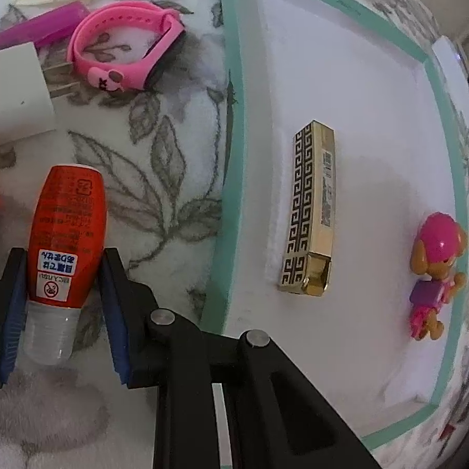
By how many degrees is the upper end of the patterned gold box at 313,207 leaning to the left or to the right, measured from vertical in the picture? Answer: to the right by 4°
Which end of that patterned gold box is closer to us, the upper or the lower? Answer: the lower end
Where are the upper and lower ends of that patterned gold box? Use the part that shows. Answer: 313,121 and 301,294
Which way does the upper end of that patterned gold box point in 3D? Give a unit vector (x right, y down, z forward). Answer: x=0.16, y=-0.97, z=0.20
